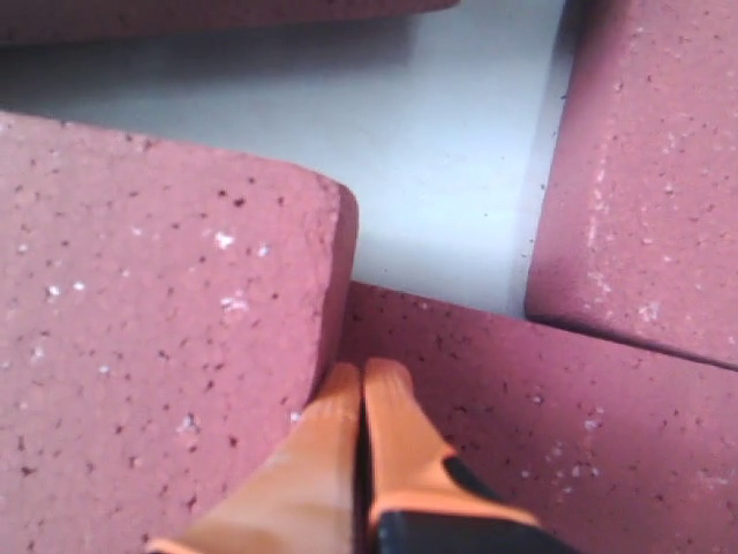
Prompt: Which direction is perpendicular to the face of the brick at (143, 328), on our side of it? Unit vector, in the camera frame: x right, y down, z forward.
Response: [-0.01, -0.02, -1.00]

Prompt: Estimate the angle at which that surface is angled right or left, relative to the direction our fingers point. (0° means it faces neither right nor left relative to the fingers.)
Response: Left by 2 degrees

